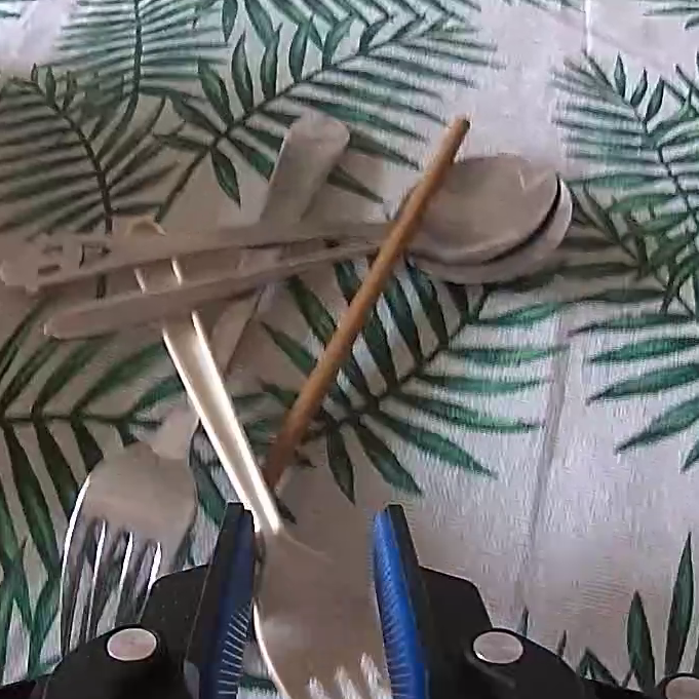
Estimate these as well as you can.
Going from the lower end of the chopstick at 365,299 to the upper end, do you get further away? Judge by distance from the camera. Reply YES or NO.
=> YES
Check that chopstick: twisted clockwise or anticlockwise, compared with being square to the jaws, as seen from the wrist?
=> clockwise
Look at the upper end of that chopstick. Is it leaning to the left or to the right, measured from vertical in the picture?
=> right
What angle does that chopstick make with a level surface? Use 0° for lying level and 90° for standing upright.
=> 4 deg
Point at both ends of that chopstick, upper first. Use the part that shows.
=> 465,117 and 264,482
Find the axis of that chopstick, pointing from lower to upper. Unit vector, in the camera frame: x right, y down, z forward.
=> (0.46, -0.83, 0.31)
